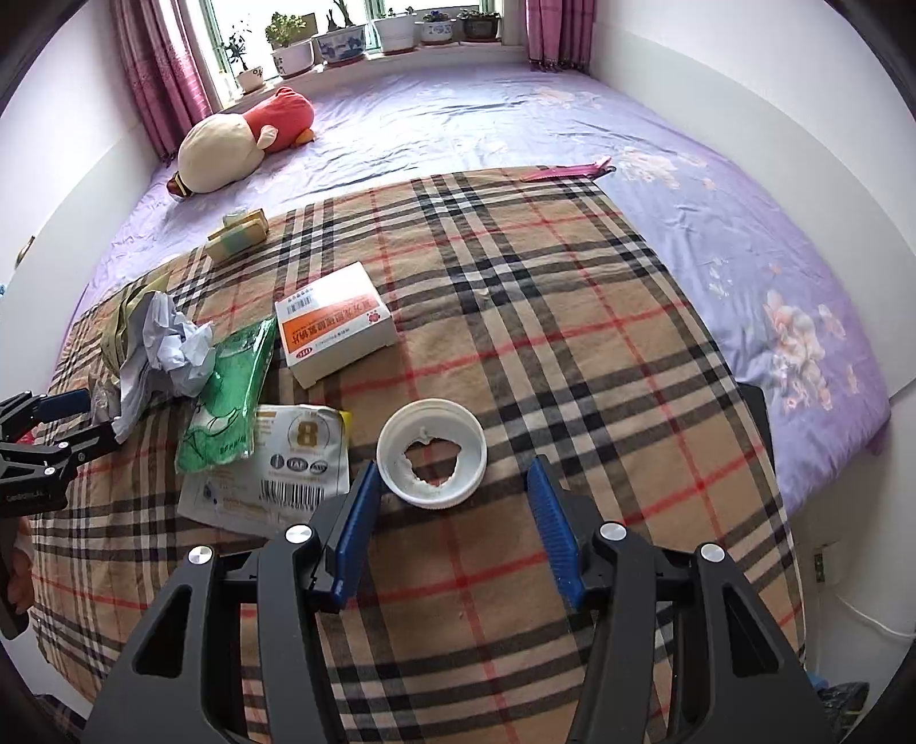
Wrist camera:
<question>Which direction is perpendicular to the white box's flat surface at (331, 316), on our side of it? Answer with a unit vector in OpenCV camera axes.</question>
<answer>(-0.06, -0.54, -0.84)</answer>
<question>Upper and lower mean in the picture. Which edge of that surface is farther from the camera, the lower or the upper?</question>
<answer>The upper edge.</answer>
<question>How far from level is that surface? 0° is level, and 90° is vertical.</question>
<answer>2 degrees.</answer>
